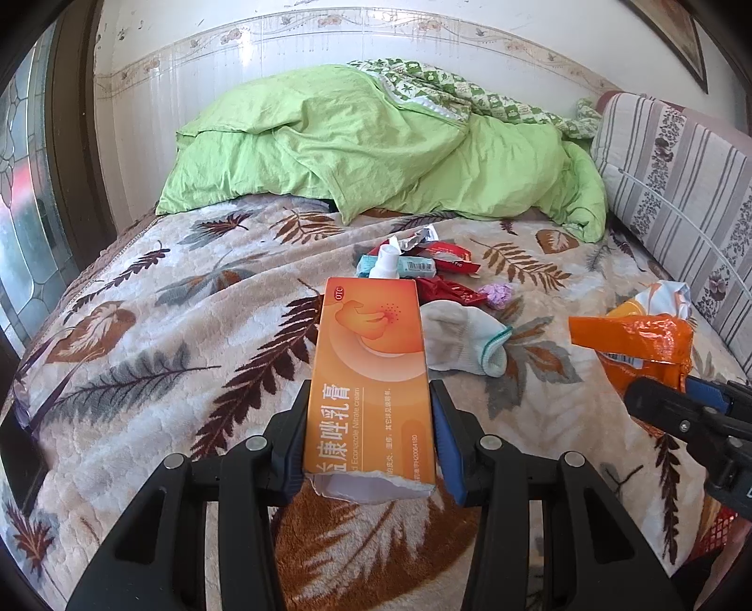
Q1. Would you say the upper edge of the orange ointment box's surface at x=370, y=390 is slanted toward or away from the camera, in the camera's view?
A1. away

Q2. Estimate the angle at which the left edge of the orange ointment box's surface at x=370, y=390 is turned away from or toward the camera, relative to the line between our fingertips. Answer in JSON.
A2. {"direction": "toward", "degrees": 4}

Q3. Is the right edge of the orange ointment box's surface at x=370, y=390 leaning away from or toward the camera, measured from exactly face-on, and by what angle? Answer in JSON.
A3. {"direction": "away", "degrees": 5}

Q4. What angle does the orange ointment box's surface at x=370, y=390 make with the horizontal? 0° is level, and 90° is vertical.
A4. 8 degrees

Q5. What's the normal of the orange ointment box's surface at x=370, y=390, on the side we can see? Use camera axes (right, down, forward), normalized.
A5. [0.09, -0.70, -0.71]

